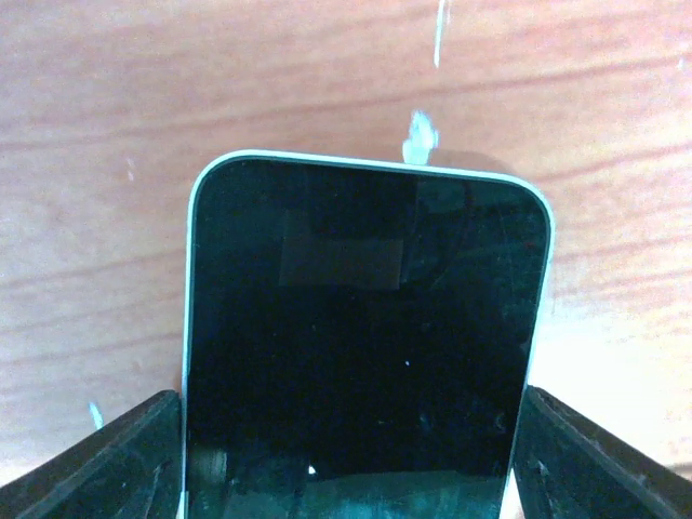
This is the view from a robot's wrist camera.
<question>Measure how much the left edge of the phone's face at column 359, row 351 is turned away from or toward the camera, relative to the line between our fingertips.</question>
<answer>toward by 2°</answer>
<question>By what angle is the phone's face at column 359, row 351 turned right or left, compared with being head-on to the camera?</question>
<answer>right by 3°</answer>
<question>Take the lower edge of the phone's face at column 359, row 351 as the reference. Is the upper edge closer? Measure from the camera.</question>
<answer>yes</answer>
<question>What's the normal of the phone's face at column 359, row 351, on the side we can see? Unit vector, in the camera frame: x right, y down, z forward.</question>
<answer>[0.02, 0.21, -0.98]</answer>
